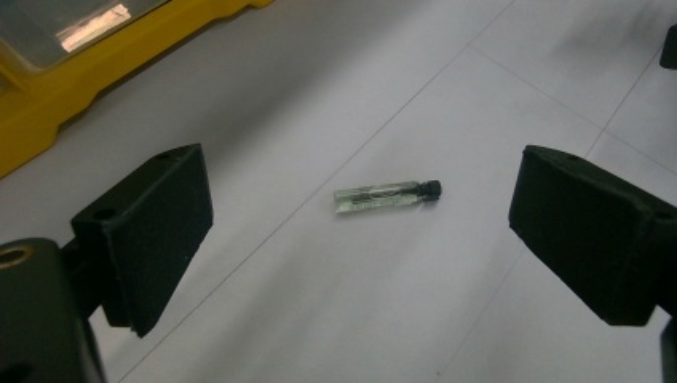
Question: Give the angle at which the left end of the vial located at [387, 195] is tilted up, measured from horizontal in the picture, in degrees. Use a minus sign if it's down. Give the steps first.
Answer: Ends: left [334, 201]; right [441, 189]
Result: -6

